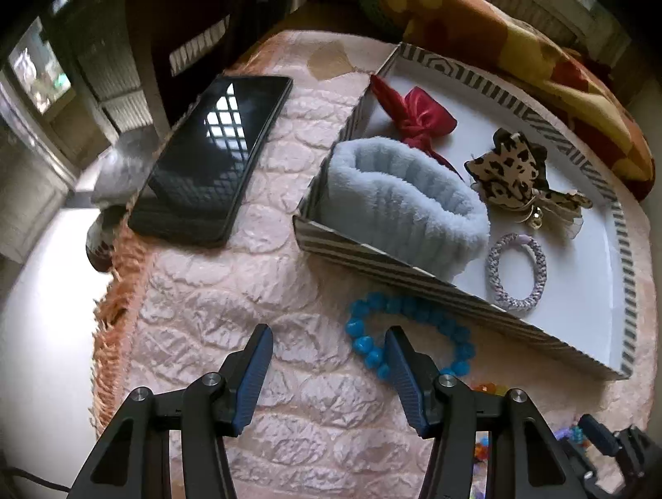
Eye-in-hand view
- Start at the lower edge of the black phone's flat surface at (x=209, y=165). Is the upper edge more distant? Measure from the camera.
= yep
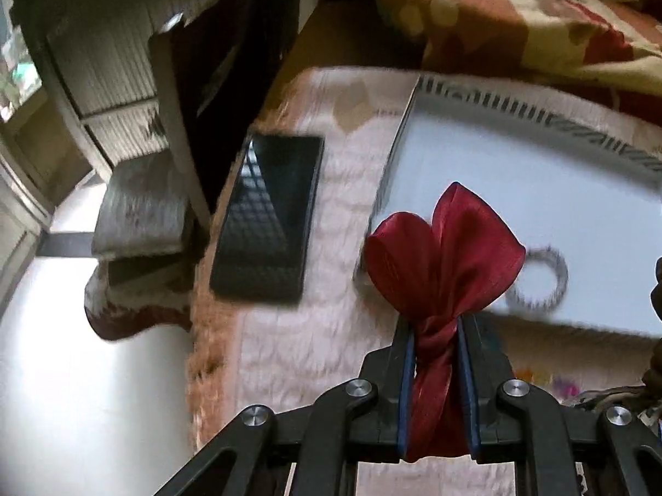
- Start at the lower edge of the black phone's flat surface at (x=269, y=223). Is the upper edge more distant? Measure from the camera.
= yep
